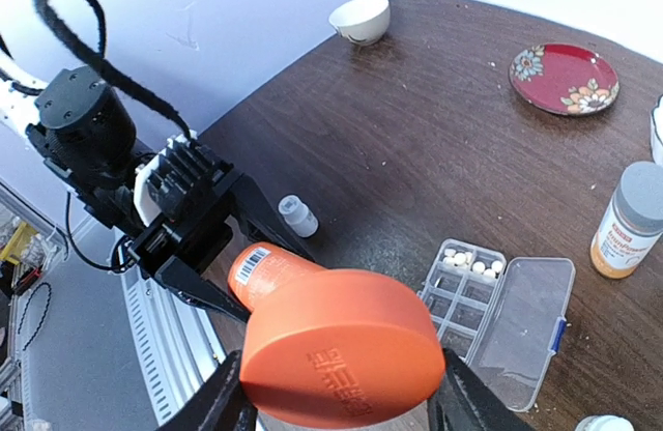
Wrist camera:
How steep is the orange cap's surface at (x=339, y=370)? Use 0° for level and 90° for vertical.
60°

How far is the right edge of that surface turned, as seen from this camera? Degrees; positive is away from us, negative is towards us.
5

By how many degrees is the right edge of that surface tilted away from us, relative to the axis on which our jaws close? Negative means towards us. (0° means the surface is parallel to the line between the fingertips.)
4

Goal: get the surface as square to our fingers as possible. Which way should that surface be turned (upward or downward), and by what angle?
Turn it 7° downward

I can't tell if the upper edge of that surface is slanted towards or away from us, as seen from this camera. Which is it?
Towards us

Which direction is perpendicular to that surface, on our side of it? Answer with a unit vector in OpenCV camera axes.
x=0.04, y=0.38, z=-0.92

